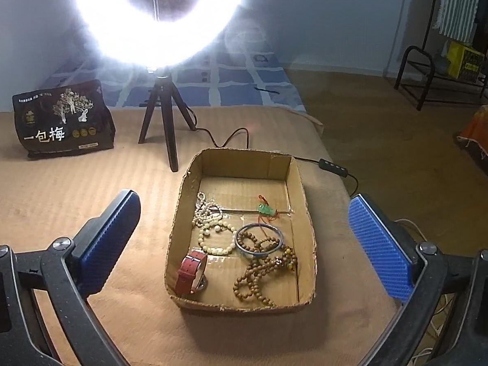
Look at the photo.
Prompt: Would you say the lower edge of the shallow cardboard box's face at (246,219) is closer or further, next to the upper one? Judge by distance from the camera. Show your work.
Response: Normal (right, down, forward): (0.06, -0.67, -0.74)
Result: Closer.

